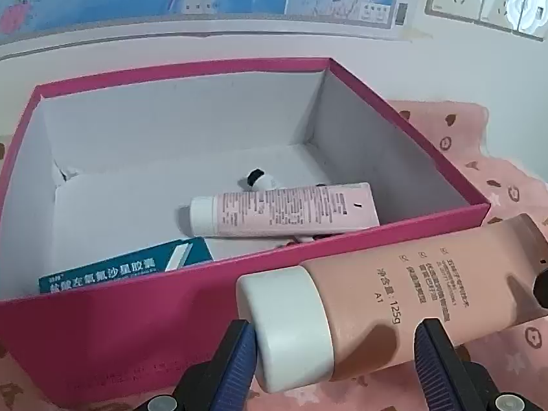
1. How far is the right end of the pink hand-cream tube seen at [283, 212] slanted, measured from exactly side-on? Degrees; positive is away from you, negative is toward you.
7
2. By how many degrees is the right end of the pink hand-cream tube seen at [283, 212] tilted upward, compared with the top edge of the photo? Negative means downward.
5
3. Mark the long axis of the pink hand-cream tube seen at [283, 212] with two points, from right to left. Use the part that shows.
[377, 204] and [190, 221]
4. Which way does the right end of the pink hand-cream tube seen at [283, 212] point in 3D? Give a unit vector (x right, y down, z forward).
(0.99, -0.08, 0.09)
